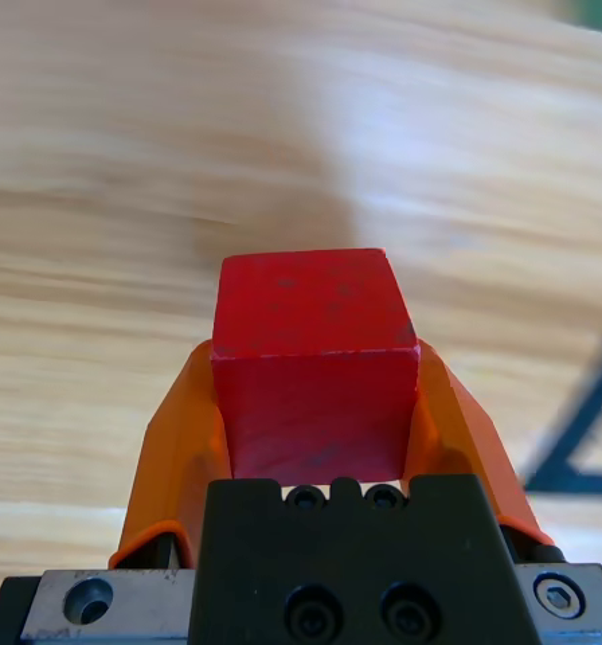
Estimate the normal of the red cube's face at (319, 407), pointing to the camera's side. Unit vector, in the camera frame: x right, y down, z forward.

(0.05, 0.55, -0.83)

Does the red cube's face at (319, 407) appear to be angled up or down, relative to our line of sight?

down

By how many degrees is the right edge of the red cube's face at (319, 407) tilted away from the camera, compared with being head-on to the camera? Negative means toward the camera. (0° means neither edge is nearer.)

5

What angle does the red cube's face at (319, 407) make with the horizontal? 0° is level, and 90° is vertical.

4 deg

